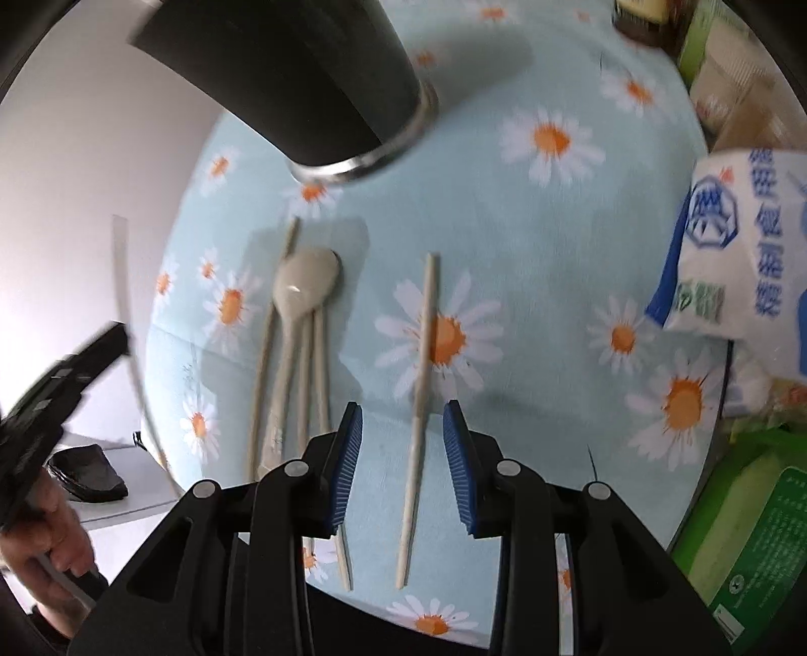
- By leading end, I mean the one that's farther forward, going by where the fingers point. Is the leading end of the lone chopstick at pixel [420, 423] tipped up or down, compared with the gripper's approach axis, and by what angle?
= up by 71 degrees
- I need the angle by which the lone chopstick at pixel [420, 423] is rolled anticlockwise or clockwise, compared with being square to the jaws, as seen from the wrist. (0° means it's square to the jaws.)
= clockwise by 5 degrees
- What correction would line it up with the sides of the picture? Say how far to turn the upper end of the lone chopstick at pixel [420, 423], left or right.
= turn it left by 6 degrees
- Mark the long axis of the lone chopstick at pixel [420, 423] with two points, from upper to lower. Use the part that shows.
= [434, 252] and [400, 589]
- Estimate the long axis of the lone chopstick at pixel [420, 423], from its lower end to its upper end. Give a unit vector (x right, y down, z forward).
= [0.09, -0.99, 0.10]
